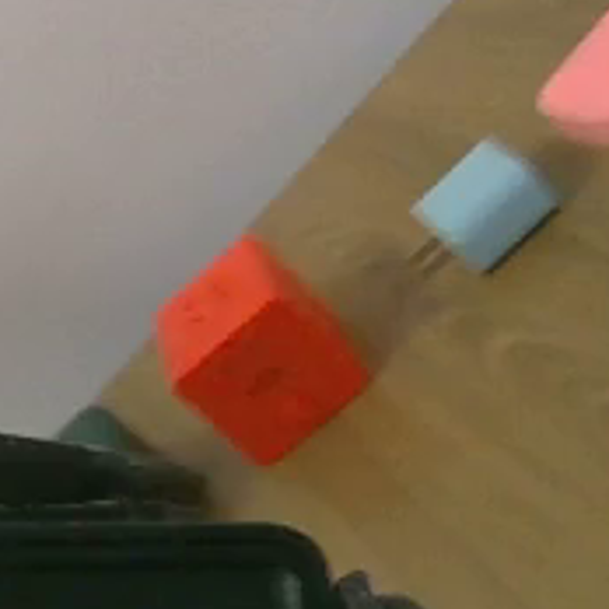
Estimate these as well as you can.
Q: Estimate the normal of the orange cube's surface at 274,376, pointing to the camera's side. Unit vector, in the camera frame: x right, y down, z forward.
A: x=0.23, y=0.46, z=-0.86
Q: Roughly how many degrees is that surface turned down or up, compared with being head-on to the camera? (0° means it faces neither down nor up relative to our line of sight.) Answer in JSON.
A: {"direction": "down", "degrees": 31}
